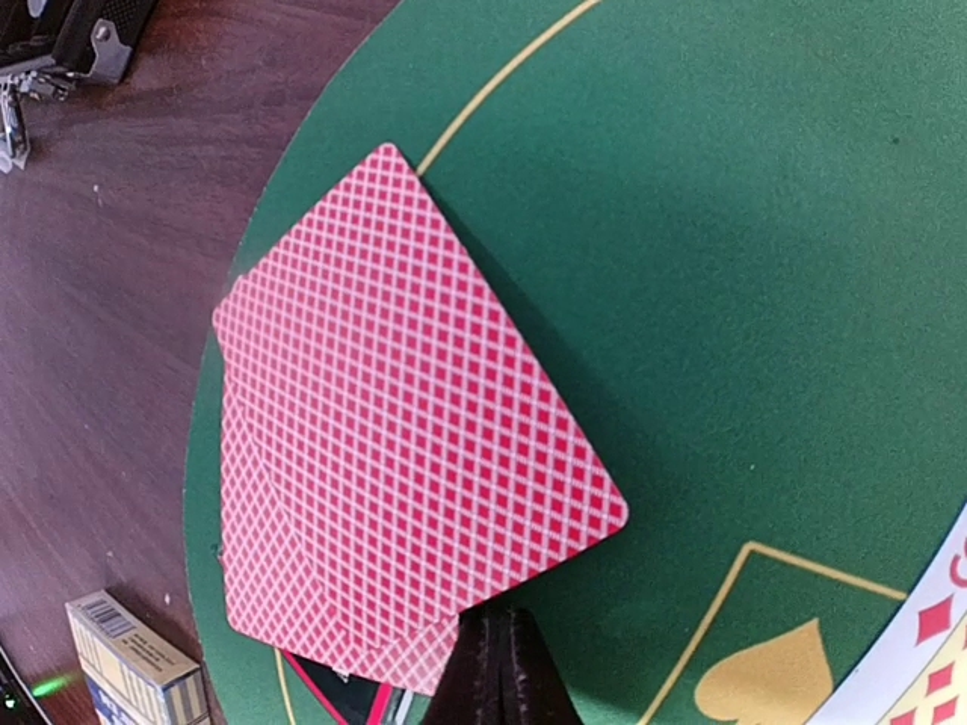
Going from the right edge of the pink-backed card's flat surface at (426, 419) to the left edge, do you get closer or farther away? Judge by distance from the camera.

farther away

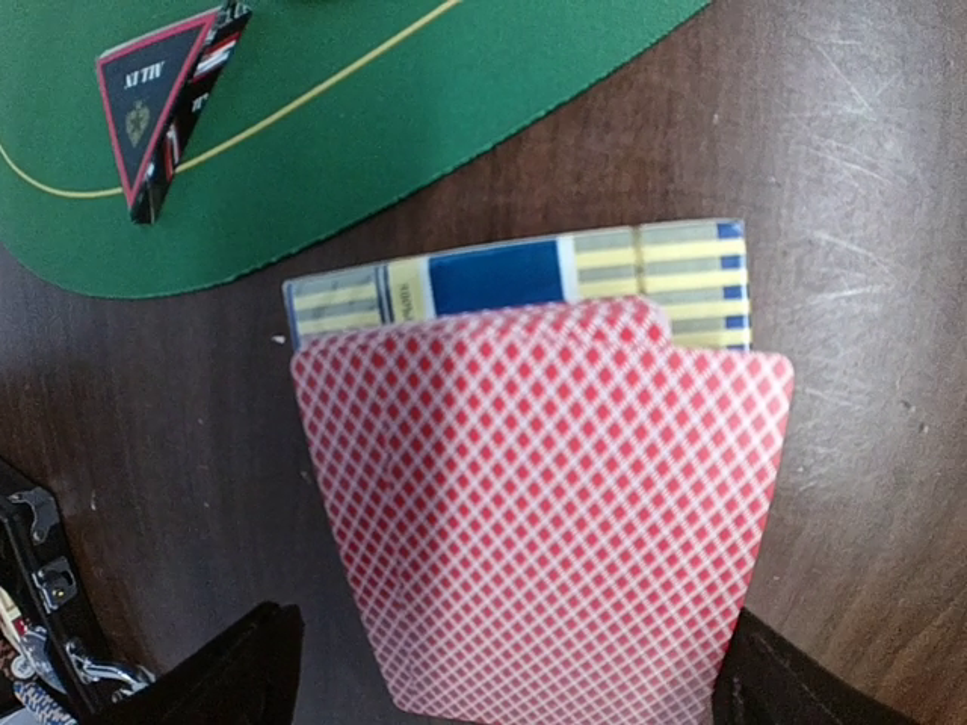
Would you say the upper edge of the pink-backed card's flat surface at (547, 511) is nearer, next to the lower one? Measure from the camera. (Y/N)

Y

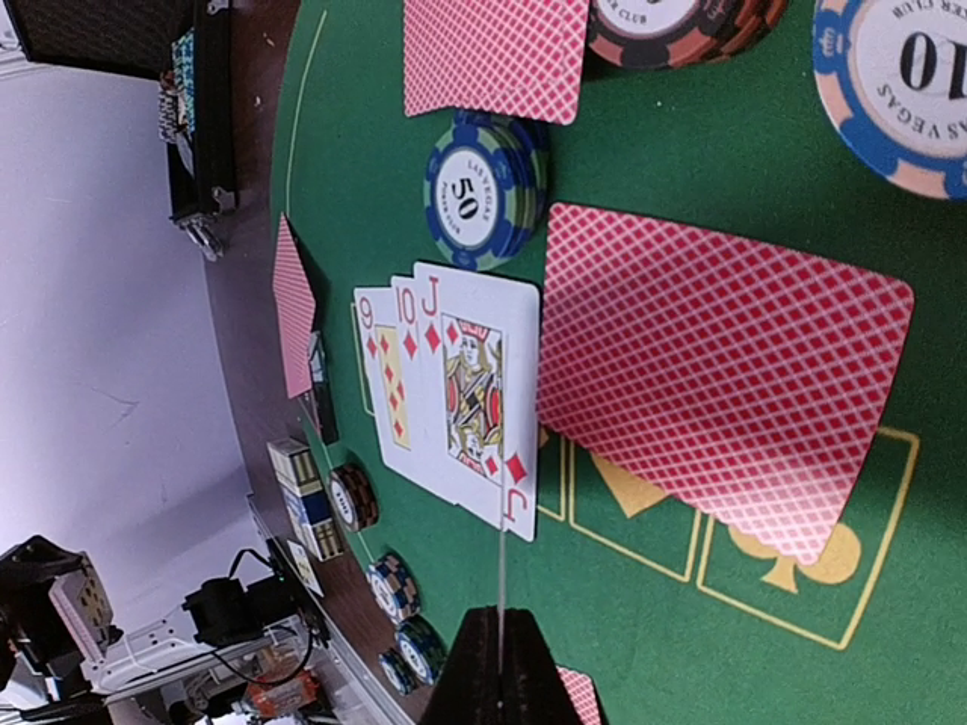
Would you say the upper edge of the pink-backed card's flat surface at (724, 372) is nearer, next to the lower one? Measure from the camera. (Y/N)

Y

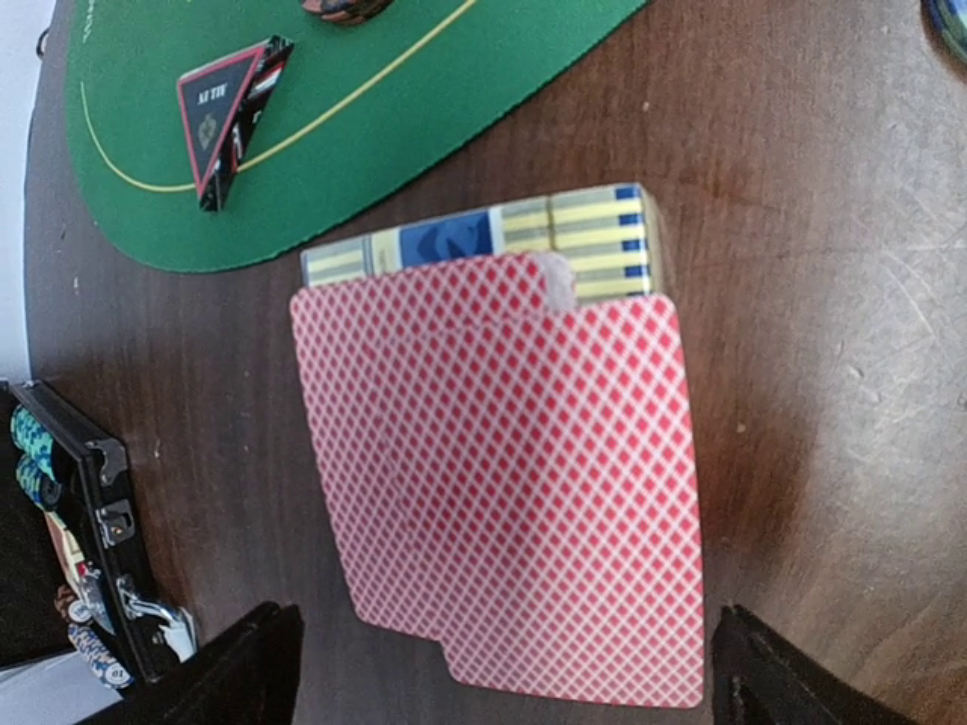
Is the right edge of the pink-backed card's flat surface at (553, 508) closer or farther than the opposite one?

closer

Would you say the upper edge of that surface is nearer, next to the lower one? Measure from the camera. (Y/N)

Y

